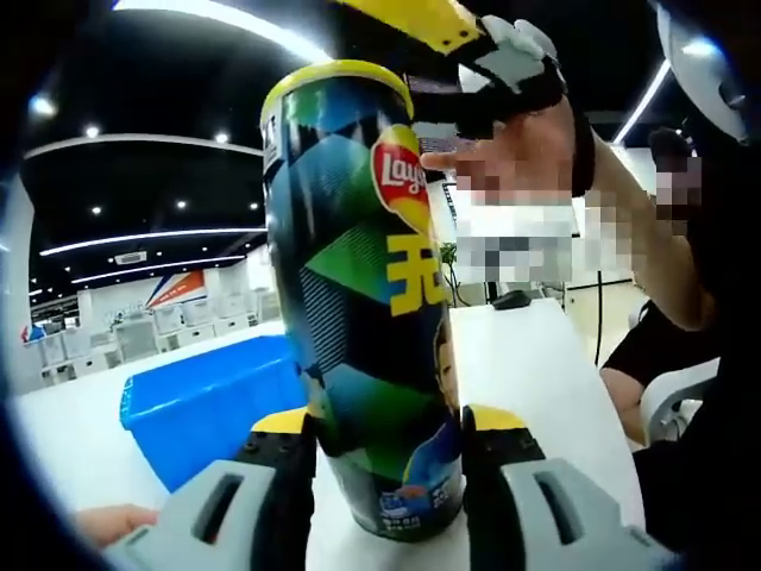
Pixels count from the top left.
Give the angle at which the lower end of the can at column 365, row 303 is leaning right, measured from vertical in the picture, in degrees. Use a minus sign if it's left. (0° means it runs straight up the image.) 11
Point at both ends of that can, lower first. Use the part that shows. column 421, row 539 and column 328, row 62
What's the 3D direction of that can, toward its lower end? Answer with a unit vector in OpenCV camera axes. [0.18, 0.98, 0.03]
